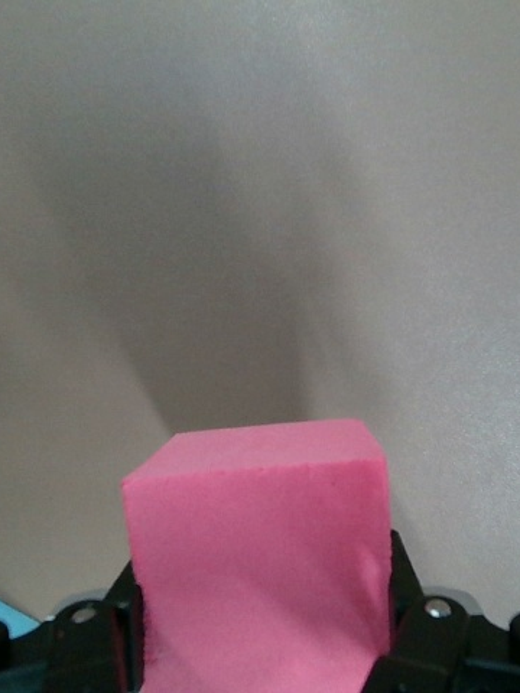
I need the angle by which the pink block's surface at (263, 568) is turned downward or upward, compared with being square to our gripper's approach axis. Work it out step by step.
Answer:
Normal (right, down, forward): (-0.09, 0.05, -0.99)
Fingers: (0.08, -0.11, 0.99)
Result: Up by 4°.
